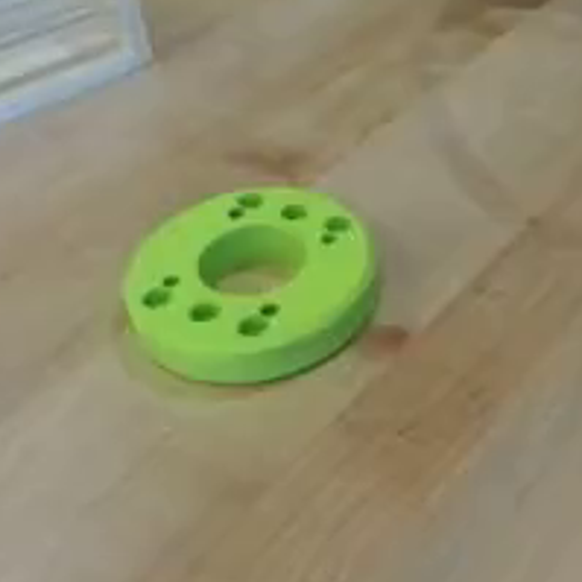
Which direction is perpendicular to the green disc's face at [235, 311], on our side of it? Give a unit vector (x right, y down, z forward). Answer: (-0.14, -0.71, -0.69)
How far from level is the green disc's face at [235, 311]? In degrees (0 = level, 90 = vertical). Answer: 1 degree.
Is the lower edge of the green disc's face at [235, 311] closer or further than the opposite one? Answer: Closer.
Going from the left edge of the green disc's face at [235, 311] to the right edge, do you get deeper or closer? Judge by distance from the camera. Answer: Closer.
